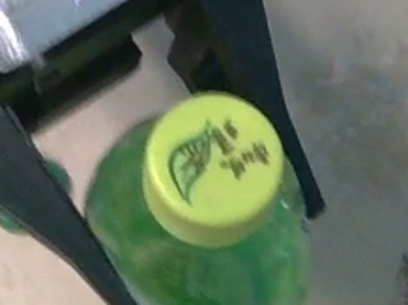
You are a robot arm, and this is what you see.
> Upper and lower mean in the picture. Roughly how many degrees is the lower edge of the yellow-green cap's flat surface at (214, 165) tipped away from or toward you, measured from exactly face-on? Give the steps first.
Normal (right, down, forward): [0.08, -0.21, -0.97]
Result: 11 degrees toward
